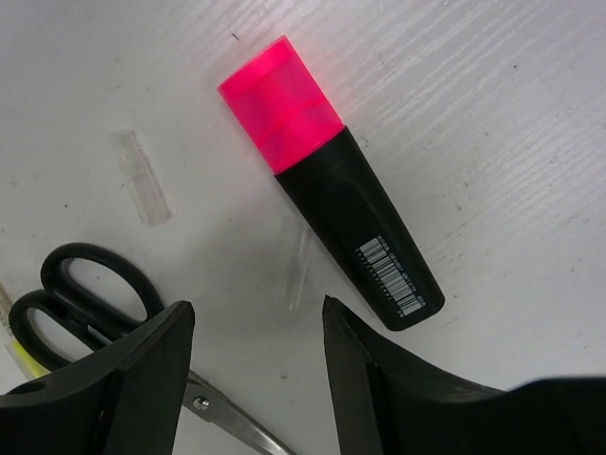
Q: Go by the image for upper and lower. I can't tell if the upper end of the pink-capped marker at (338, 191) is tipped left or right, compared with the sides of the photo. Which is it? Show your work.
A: Ends: upper (251, 60); lower (423, 319)
Result: left
